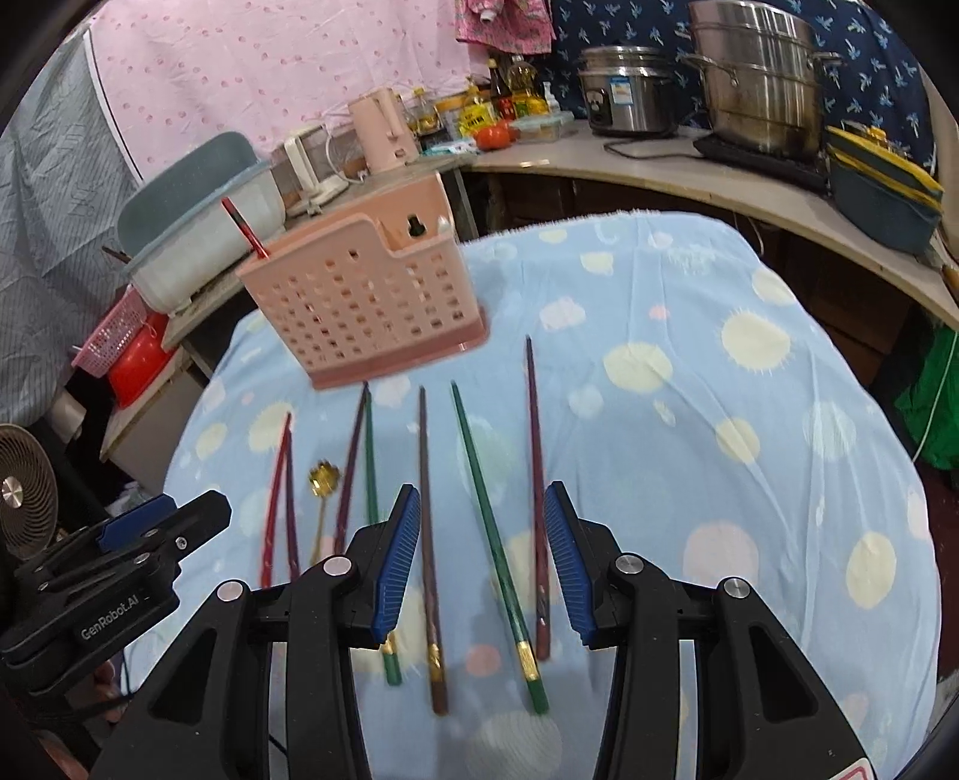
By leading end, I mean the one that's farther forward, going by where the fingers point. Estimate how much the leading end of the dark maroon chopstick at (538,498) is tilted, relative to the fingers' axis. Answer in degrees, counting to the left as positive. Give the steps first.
Ends: upper (527,335); lower (542,660)
Axis, lower to upper (right, down, forward): [0.04, -0.74, 0.67]
Fingers: [0.01, -0.22, 0.98]
Result: -2

